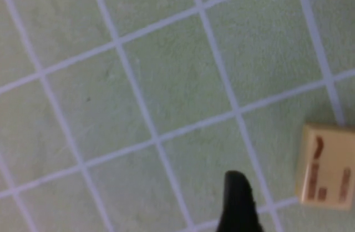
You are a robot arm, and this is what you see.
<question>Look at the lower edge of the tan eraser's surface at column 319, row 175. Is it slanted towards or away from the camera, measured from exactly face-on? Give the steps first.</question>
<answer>Normal (right, down, forward): x=-0.14, y=0.20, z=-0.97
Result: Away from the camera</answer>
